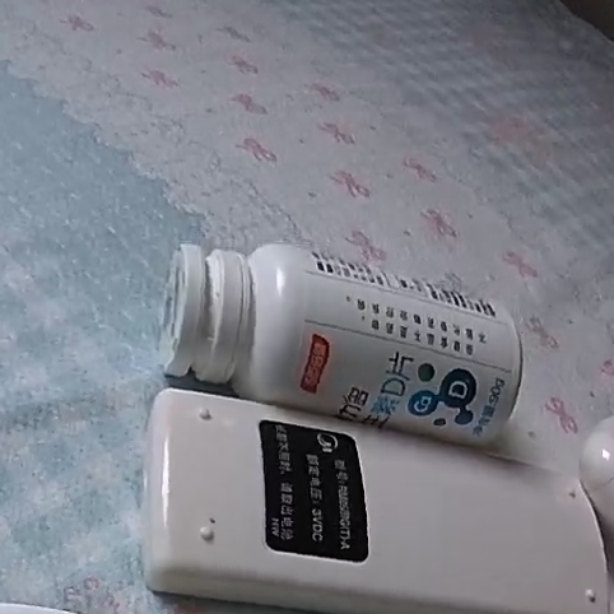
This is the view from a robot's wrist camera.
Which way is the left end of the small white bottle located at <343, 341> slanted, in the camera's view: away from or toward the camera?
Toward
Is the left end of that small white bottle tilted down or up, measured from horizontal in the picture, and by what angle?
Up by 14°
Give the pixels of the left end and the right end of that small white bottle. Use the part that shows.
<165, 304> and <518, 389>
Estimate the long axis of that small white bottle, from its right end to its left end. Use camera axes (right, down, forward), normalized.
x=-0.95, y=-0.19, z=-0.24
